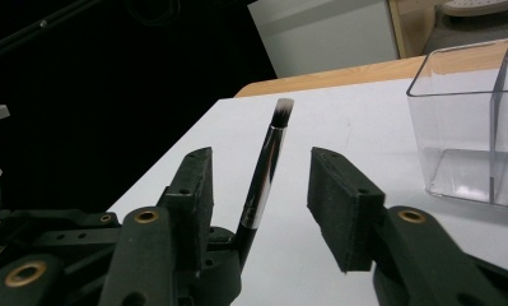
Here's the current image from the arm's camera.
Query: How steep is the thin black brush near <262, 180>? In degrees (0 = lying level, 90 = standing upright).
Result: 48 deg.
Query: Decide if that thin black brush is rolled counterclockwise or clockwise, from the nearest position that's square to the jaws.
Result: Clockwise.
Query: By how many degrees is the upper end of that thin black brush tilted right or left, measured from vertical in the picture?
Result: Right by 17 deg.
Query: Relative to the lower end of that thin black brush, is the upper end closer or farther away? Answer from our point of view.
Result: Closer.
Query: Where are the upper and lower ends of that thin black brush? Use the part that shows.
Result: <286, 98> and <236, 266>
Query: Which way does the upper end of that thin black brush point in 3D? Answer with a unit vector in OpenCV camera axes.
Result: [0.25, -0.89, -0.37]
